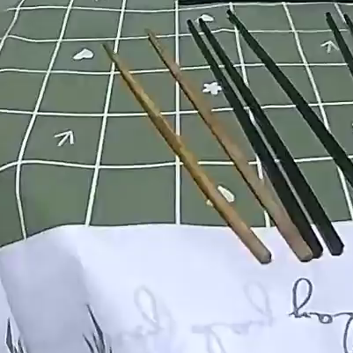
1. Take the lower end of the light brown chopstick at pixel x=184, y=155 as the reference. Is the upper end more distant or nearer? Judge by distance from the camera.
More distant
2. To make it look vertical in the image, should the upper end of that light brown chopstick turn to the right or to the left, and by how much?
Turn it 36 degrees right
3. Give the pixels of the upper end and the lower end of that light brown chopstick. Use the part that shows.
x=103, y=44 and x=265, y=265
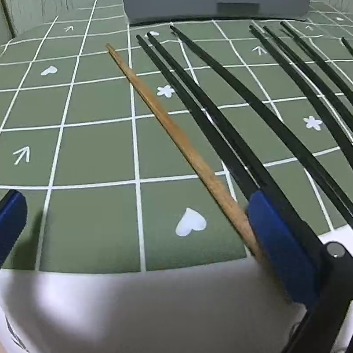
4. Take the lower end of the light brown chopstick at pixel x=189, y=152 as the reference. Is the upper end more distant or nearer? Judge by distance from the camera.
More distant
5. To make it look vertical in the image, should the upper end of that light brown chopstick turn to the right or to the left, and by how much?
Turn it 36 degrees right
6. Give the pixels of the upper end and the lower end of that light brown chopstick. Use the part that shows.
x=107, y=44 and x=266, y=261
